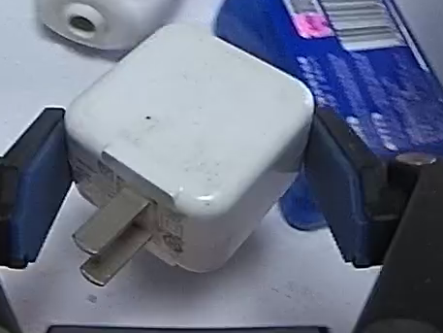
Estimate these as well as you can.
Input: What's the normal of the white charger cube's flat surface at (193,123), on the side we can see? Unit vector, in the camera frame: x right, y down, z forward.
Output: [0.04, -0.58, -0.81]
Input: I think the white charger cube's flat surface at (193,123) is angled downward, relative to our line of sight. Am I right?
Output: No.
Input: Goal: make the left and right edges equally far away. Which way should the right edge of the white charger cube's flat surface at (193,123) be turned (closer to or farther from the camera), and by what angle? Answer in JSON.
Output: {"turn": "closer", "degrees": 1}
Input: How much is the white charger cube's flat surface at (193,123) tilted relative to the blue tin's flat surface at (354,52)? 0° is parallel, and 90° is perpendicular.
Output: 13°.
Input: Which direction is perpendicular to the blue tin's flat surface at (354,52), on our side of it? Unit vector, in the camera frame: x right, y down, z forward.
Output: [0.25, -0.51, -0.83]
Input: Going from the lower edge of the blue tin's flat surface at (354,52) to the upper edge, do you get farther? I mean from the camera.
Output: Yes.
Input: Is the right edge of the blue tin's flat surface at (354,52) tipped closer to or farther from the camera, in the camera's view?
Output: Farther.
